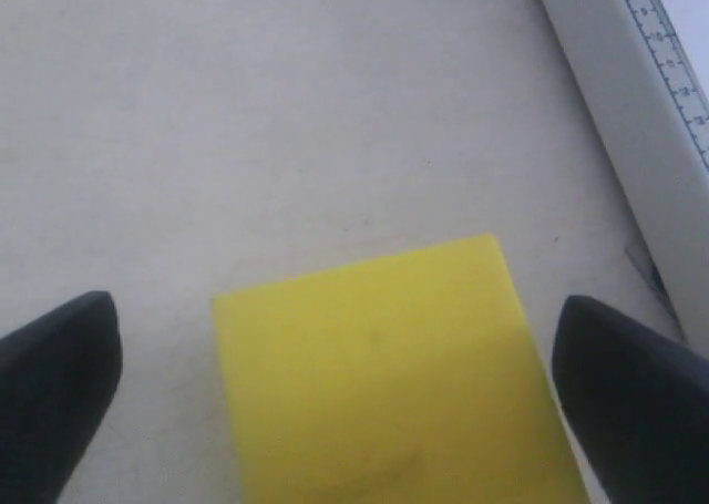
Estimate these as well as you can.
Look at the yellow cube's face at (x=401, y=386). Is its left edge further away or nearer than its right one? nearer
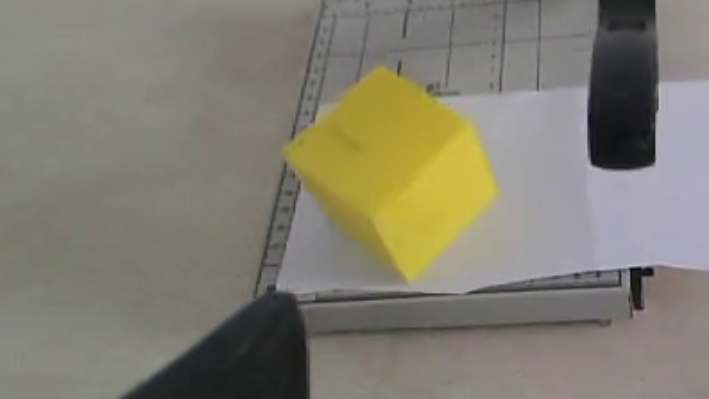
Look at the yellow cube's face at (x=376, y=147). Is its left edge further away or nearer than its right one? further away
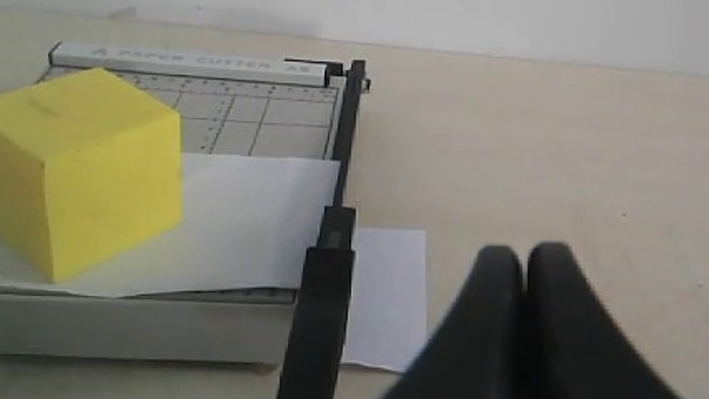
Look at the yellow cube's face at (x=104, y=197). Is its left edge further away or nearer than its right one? nearer
